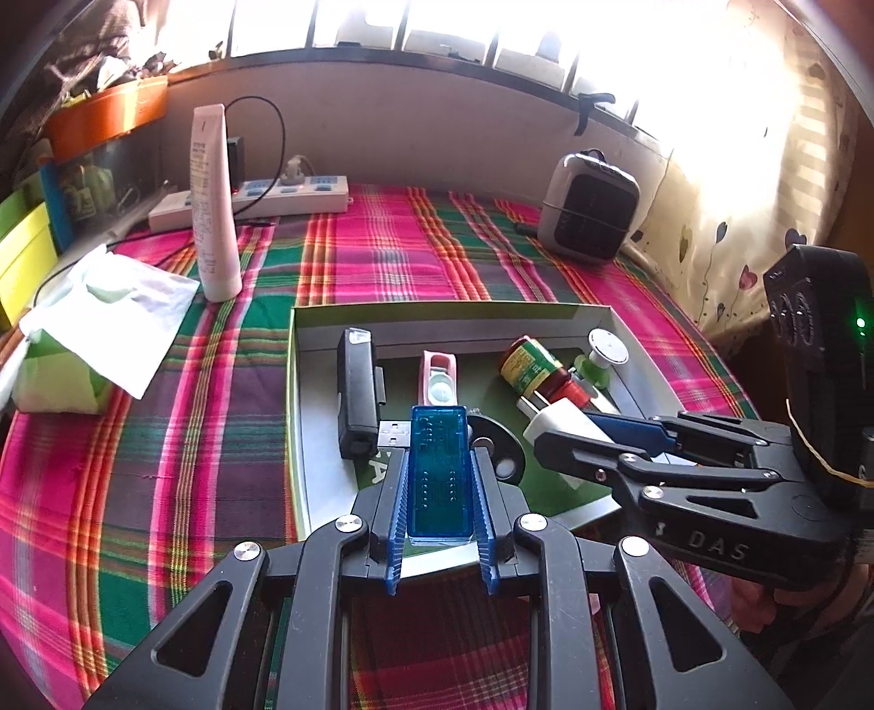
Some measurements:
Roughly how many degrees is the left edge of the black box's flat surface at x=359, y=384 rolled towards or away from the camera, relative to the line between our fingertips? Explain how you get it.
Normal (right, down, forward): x=0.33, y=-0.66, z=-0.67
Line between the fingertips: x=1.00, y=0.01, z=0.02
Result: 18 deg towards the camera
